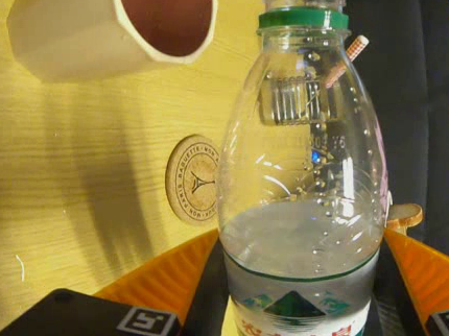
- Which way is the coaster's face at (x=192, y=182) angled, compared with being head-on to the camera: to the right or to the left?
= To the right.
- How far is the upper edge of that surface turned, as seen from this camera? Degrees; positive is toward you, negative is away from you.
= -2
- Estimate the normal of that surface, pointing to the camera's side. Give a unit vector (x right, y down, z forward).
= (0.81, -0.06, -0.58)
